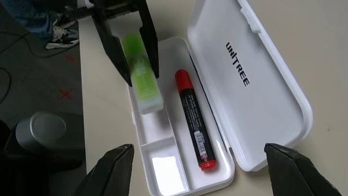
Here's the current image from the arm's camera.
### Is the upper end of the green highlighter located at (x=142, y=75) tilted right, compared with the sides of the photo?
nope

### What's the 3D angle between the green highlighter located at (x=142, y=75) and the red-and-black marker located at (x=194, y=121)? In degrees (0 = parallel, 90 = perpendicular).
4°

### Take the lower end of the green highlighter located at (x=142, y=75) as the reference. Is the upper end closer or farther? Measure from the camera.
farther

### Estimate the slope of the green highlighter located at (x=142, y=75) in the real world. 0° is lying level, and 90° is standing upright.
1°

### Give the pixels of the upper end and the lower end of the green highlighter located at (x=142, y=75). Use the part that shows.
(x=130, y=34) and (x=152, y=112)

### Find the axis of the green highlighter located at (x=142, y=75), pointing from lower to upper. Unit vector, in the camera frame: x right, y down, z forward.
[-0.27, -0.79, 0.54]

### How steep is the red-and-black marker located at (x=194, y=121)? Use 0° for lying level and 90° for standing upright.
0°

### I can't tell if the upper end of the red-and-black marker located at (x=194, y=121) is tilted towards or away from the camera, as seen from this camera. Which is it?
away from the camera

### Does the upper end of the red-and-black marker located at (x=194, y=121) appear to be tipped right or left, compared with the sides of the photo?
left

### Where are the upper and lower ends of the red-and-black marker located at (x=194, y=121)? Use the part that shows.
(x=180, y=69) and (x=208, y=171)

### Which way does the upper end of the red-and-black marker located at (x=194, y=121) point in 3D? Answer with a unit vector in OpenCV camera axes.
[-0.20, -0.80, 0.56]

